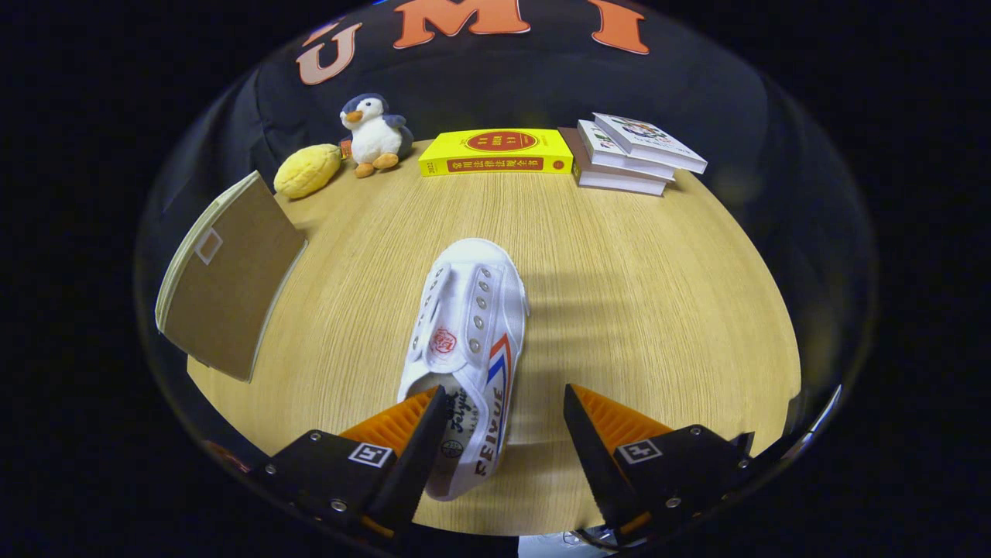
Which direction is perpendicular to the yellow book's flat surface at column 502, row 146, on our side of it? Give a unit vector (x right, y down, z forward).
(-0.07, -0.56, -0.83)
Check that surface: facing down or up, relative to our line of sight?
Up.
